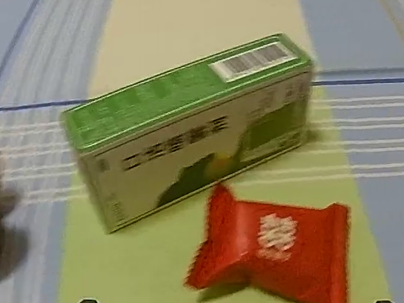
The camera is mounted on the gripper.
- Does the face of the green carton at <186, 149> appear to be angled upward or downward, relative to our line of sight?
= down
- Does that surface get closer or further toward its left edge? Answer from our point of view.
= closer
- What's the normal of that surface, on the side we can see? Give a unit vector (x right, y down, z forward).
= [0.46, 0.61, -0.65]
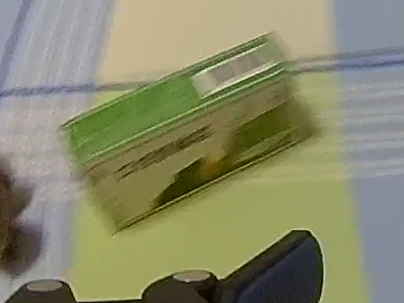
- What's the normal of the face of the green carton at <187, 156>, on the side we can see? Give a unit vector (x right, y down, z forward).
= [0.38, 0.67, -0.64]
